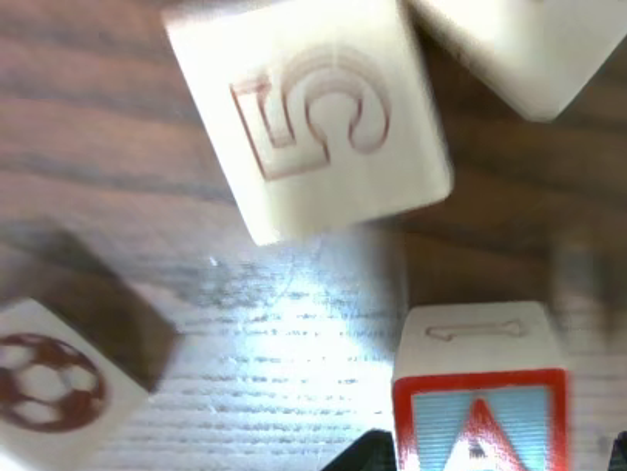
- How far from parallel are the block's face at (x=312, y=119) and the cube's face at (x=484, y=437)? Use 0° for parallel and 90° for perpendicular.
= 3°
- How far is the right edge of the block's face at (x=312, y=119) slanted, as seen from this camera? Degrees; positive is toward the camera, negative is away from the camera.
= 14
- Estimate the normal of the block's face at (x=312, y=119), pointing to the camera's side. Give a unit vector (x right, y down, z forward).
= x=-0.25, y=0.24, z=-0.94
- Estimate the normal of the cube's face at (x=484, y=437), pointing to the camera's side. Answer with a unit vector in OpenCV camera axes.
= x=-0.25, y=0.19, z=-0.95
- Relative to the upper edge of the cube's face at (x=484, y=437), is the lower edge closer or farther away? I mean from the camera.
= Farther away
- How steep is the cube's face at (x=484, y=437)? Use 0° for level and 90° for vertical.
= 3°
